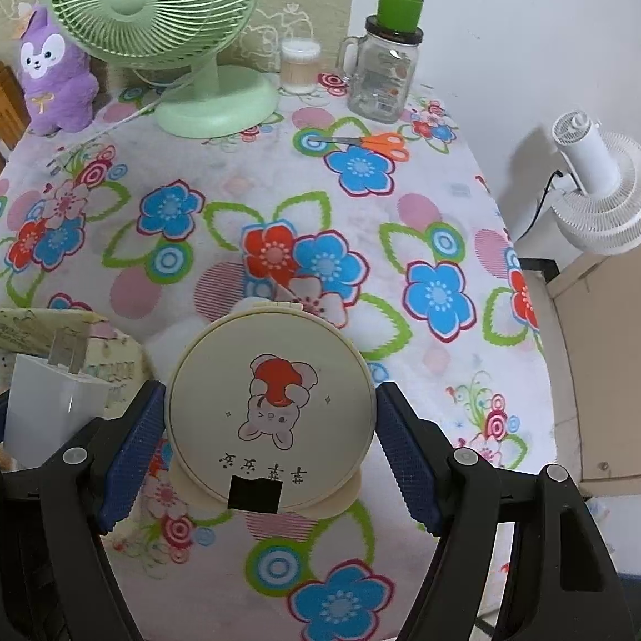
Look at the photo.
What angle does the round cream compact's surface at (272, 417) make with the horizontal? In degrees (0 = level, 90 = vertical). 12 degrees
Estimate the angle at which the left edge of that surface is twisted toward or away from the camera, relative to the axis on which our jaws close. 1 degree away
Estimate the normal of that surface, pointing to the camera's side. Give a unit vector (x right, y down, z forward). x=0.14, y=-0.15, z=-0.98
